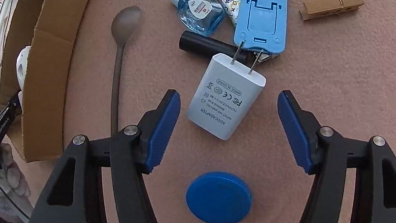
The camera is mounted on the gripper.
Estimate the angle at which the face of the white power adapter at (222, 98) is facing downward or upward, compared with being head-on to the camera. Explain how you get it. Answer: Normal (right, down, forward): x=-0.39, y=0.40, z=-0.83
Result: 21 degrees down
